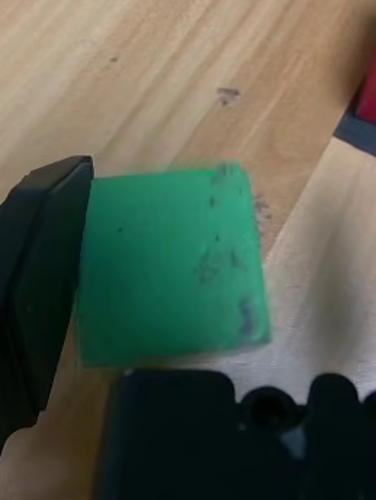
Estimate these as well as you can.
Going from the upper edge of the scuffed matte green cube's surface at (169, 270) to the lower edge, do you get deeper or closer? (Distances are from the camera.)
Closer

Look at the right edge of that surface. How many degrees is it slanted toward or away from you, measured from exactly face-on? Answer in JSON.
{"direction": "none", "degrees": 0}

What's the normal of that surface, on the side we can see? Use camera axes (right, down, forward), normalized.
(0.04, -0.24, -0.97)

